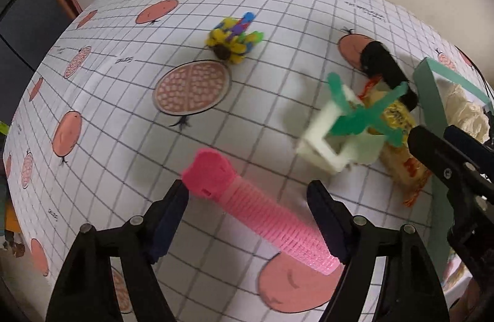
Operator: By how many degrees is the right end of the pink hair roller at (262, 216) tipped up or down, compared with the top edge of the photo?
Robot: Down by 36 degrees.
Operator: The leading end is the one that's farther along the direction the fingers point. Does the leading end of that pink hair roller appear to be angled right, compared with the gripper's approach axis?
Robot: No.
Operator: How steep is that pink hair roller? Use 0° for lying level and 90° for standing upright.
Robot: 11 degrees.
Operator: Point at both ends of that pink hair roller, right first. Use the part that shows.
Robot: (338, 265) and (191, 158)
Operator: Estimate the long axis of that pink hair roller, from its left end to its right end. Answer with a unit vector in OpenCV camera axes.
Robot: [0.78, 0.63, 0.00]
